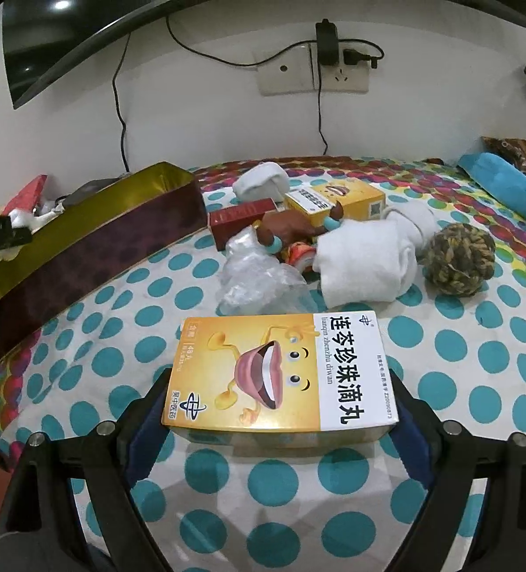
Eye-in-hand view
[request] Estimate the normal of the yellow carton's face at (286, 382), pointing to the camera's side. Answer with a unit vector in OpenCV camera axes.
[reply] (-0.13, -0.67, -0.73)
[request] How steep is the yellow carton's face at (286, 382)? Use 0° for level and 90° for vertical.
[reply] 4 degrees
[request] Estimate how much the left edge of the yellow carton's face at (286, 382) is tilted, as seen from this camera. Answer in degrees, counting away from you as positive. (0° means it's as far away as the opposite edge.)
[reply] 4
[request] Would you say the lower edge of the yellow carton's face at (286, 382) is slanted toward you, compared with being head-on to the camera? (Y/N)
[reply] Y
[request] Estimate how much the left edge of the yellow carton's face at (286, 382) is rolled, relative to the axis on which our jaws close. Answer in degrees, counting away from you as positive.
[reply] 5
